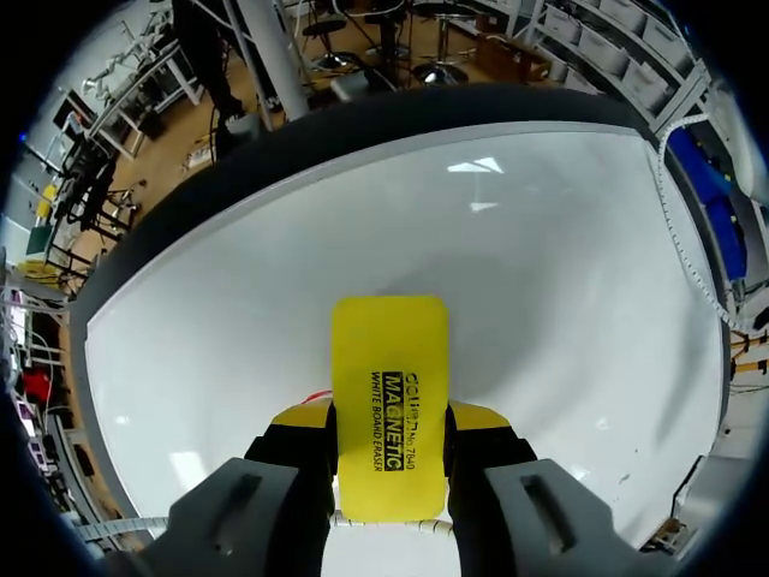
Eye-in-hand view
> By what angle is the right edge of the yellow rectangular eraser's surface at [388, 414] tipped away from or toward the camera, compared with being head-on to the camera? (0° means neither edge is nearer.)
0 degrees
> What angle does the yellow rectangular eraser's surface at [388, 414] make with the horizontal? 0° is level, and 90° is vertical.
3 degrees
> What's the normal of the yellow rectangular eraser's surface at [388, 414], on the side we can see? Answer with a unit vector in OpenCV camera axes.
x=-0.02, y=-0.24, z=-0.97
